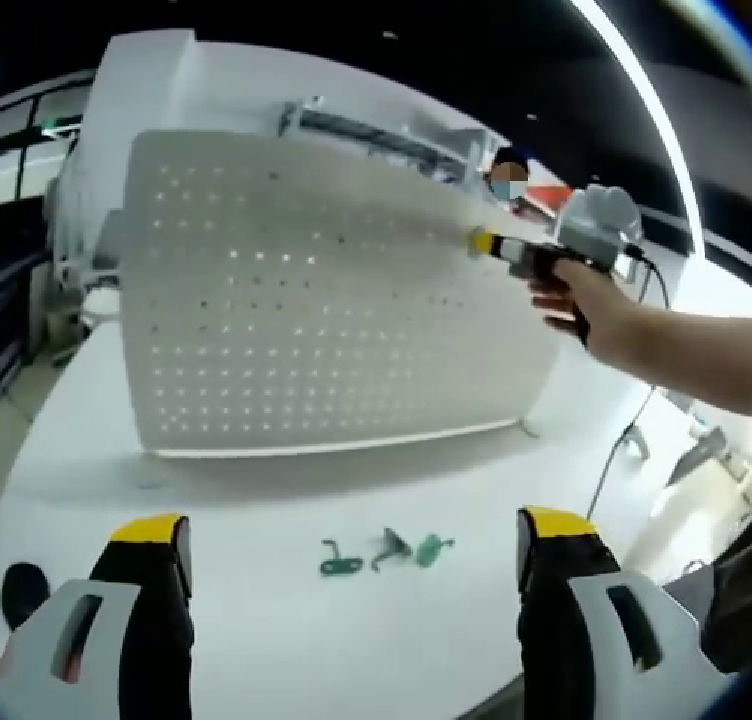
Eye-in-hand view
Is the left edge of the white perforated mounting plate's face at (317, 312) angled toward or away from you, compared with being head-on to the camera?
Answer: Toward
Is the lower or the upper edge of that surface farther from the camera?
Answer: Lower
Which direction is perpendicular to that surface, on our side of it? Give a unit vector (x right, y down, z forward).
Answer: (0.41, 0.47, -0.78)
